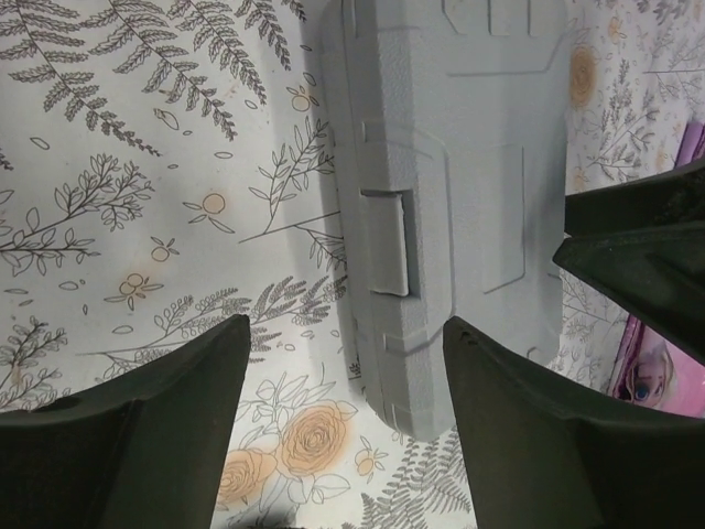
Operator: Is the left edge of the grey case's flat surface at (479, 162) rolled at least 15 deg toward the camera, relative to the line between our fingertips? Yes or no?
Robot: Yes.
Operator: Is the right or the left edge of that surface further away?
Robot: Right.
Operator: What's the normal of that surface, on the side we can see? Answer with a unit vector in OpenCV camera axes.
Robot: x=0.56, y=0.18, z=-0.81
